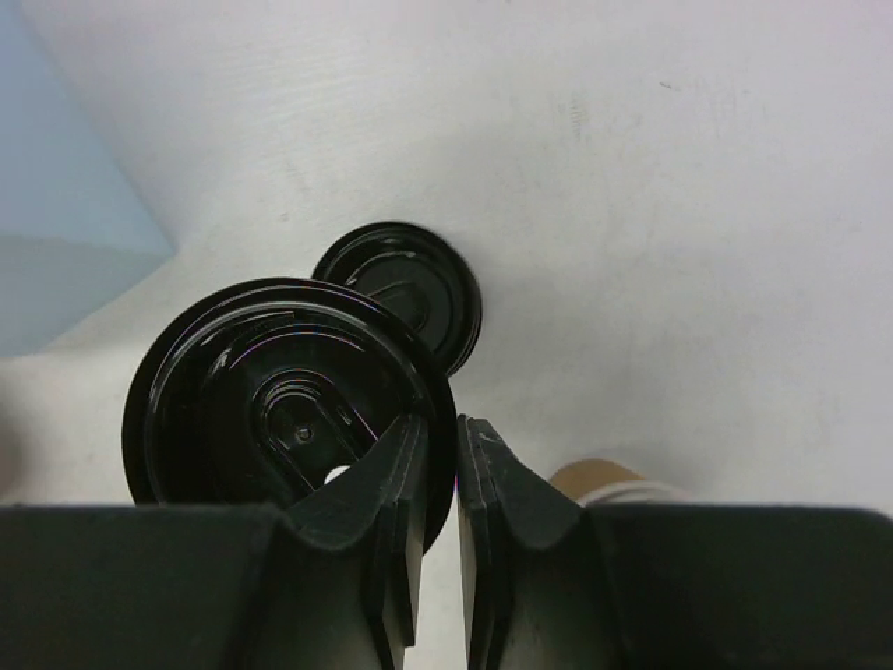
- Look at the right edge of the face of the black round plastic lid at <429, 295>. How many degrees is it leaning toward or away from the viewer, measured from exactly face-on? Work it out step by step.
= Normal (right, down, forward): [-0.06, 0.06, -1.00]
Result: toward the viewer by 5°
